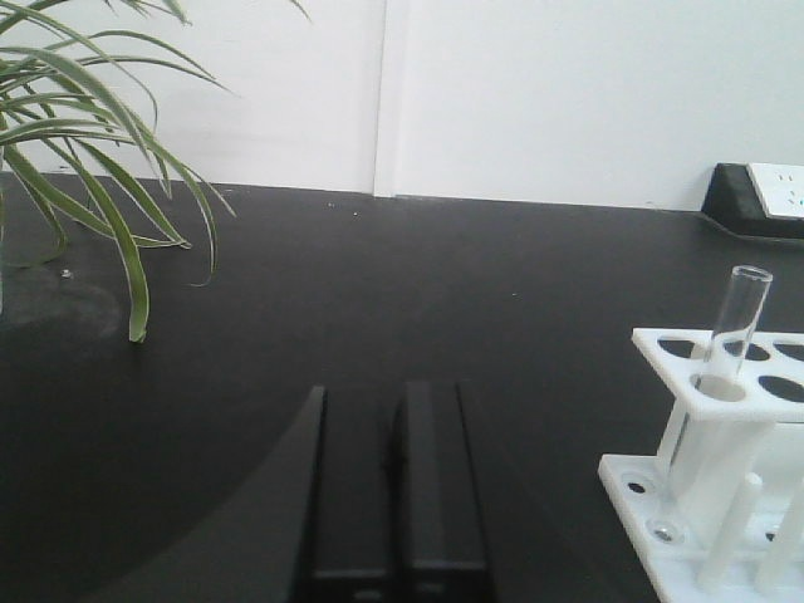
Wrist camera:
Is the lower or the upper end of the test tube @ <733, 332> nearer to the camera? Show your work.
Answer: Ends: upper <756, 267>; lower <710, 395>
Axis, lower to upper (right, down, forward): x=0.13, y=-0.90, z=-0.41
Result: Upper
